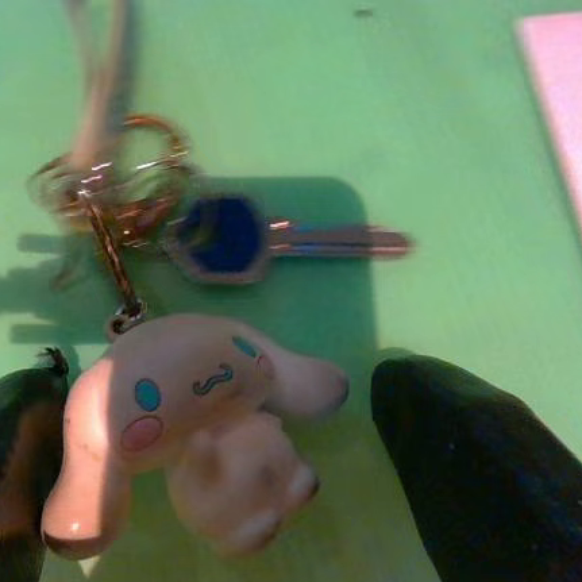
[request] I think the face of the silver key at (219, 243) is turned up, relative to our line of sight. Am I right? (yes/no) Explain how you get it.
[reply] Normal (right, down, forward): (0.23, -0.35, -0.91)
Result: Yes.
